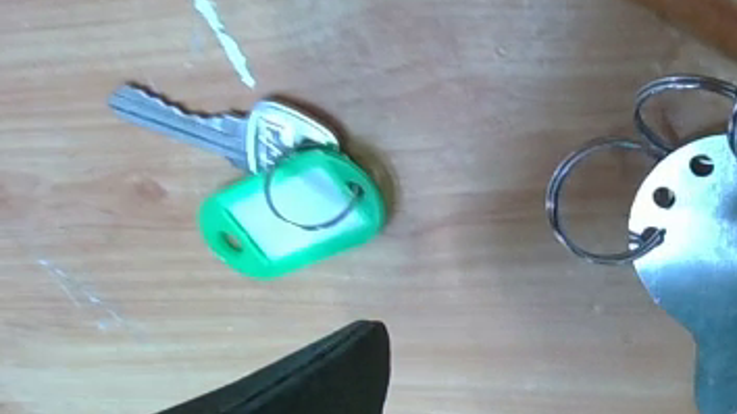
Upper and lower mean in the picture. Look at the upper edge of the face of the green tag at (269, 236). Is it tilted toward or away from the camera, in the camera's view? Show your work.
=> Normal (right, down, forward): (-0.52, 0.48, -0.70)
Result: toward the camera
